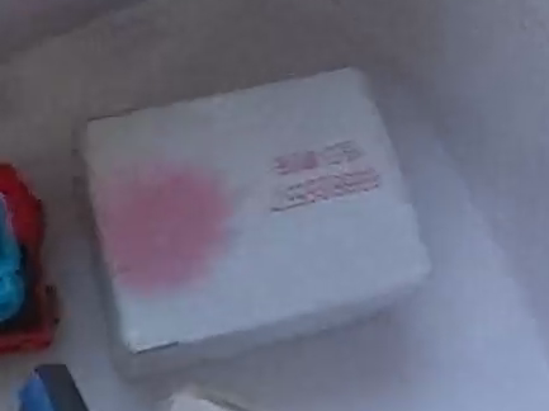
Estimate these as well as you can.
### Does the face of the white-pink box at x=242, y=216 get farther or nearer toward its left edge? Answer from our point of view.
Nearer

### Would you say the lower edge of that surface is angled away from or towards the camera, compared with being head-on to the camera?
Towards

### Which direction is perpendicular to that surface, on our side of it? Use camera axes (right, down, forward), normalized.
x=0.25, y=-0.35, z=-0.90

